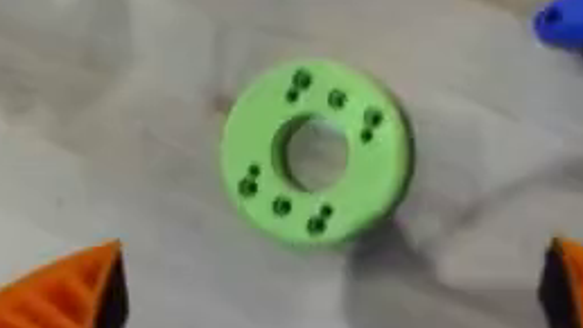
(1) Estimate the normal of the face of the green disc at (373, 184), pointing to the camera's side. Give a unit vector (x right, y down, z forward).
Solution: x=-0.28, y=-0.03, z=-0.96
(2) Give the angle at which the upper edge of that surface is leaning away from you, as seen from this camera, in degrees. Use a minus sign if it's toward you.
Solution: 1
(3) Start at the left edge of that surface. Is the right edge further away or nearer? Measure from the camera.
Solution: nearer
